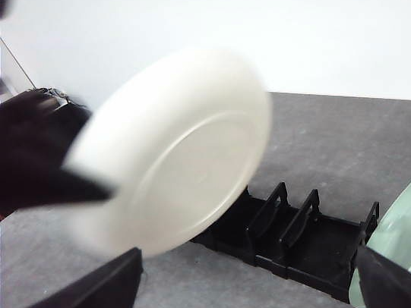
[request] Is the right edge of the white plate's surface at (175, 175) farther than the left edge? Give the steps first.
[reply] Normal (right, down, forward): [0.62, 0.41, -0.67]
Result: yes
